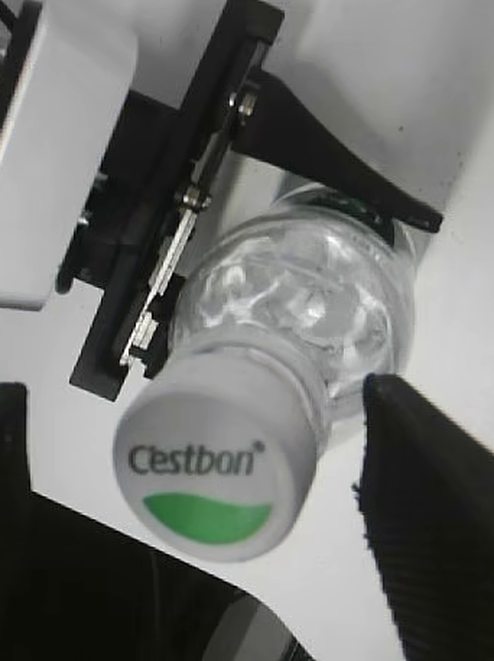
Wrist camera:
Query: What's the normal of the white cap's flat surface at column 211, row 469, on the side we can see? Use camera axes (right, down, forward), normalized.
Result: (-0.17, 0.24, -0.96)
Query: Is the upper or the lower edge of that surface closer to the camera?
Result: Upper
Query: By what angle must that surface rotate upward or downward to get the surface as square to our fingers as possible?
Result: Turn it 14 degrees down
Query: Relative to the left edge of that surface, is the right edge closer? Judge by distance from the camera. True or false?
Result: True
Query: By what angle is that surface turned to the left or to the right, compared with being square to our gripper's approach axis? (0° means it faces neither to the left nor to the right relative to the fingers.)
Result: 16 degrees left
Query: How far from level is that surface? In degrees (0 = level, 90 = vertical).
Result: 8 degrees
